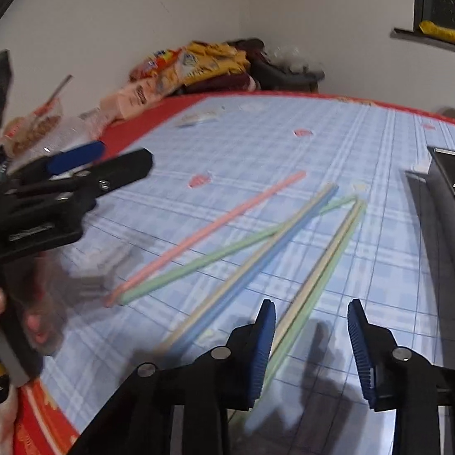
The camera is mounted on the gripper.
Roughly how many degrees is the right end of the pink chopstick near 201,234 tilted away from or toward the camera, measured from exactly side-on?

Away by 15 deg

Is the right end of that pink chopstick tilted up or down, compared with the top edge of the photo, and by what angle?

Up by 33 deg

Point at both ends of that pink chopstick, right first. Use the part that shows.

305,172 and 104,303

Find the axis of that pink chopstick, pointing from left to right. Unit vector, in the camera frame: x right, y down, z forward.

[0.81, -0.51, 0.30]

